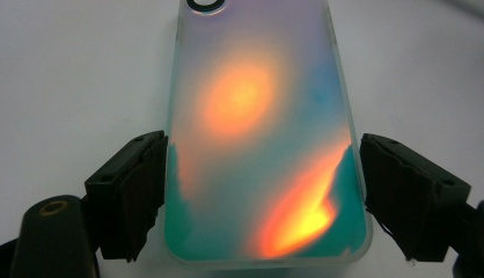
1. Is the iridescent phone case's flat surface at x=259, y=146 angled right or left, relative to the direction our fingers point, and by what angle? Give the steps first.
Normal (right, down, forward): (-0.01, -0.35, -0.94)
Fingers: (-0.01, -0.30, 0.95)
Result: 2° left
